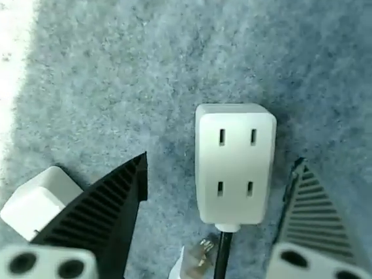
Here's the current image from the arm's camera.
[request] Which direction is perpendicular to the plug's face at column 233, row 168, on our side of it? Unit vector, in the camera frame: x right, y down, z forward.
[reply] x=0.00, y=0.40, z=-0.92
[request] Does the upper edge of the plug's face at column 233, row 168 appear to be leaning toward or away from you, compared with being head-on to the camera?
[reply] toward
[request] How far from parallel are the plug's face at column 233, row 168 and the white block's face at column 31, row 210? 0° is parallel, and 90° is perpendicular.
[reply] 5 degrees
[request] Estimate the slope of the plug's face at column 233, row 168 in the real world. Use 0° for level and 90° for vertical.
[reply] 5 degrees
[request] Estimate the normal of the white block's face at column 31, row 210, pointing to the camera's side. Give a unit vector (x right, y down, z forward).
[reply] x=0.07, y=0.45, z=-0.89
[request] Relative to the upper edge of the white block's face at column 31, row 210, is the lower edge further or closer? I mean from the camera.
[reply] further
